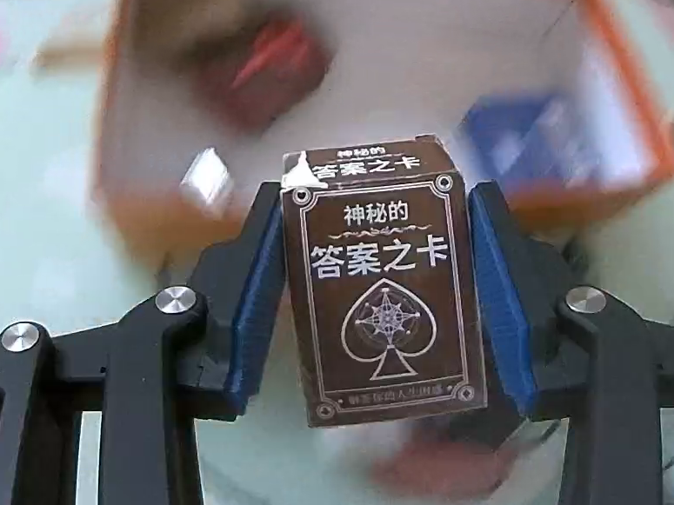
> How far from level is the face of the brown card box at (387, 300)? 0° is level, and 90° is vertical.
17 degrees
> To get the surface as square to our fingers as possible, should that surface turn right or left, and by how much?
turn it 9 degrees left
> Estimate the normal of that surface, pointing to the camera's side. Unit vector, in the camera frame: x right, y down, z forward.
[0.06, -0.04, -1.00]
